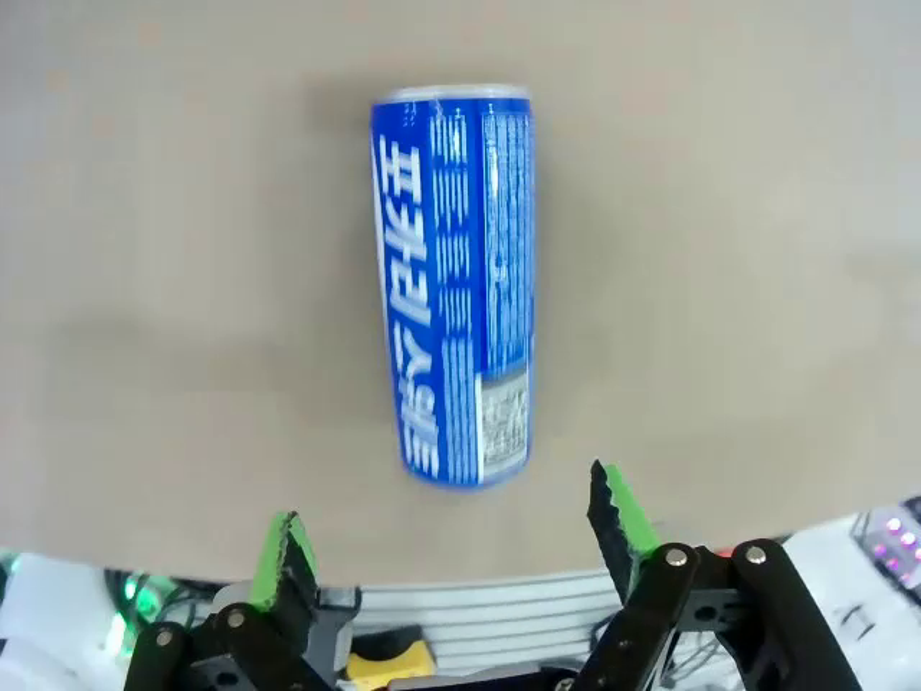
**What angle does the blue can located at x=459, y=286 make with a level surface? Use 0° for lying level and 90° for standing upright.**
1°

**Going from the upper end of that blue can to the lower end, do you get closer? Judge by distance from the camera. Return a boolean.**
false

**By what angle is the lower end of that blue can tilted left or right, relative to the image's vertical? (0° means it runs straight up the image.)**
right by 2°

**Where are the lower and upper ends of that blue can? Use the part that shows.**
x=465, y=486 and x=452, y=86

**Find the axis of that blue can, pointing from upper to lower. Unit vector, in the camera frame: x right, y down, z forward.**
(0.03, 0.92, 0.40)

